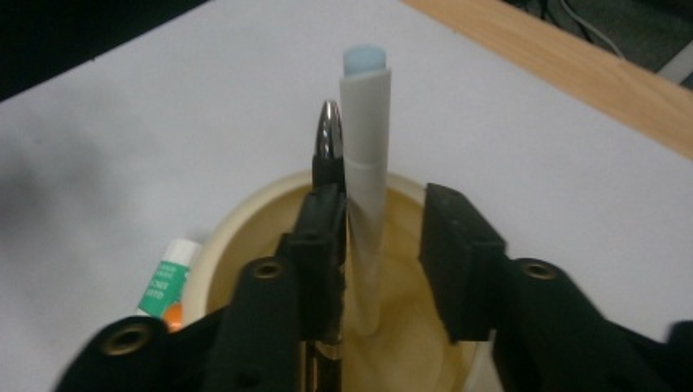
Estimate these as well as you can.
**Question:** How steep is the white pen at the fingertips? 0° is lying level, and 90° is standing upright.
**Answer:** 74 degrees

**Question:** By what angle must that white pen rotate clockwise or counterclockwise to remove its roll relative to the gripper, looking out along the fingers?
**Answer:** turn it 4 degrees CW

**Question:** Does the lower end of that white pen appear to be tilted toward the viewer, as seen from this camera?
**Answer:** nope

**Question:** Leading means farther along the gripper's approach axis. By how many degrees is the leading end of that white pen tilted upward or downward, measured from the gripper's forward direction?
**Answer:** 64 degrees down

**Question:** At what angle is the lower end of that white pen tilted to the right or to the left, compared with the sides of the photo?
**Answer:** 1 degree right

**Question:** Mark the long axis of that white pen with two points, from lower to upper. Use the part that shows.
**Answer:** [369, 335] and [361, 46]

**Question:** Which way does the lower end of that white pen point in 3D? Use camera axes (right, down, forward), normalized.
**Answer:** [0.06, 0.72, 0.69]

